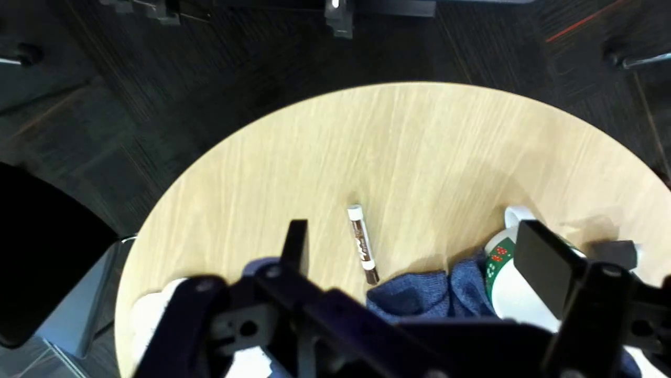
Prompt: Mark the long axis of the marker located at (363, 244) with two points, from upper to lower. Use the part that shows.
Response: (353, 205) and (374, 284)

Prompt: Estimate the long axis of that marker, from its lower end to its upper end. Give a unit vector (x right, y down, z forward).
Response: x=-0.25, y=-0.92, z=-0.30

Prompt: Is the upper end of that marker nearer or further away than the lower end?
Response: nearer

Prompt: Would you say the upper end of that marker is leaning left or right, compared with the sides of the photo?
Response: left

